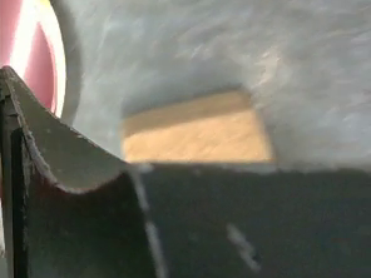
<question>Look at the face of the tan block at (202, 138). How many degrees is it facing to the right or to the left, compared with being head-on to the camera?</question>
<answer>0°.</answer>
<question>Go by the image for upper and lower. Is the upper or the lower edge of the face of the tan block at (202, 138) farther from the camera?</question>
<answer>The lower edge.</answer>
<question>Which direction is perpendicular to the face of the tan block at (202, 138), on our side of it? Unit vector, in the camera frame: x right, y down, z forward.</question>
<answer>x=-0.02, y=0.27, z=-0.96</answer>
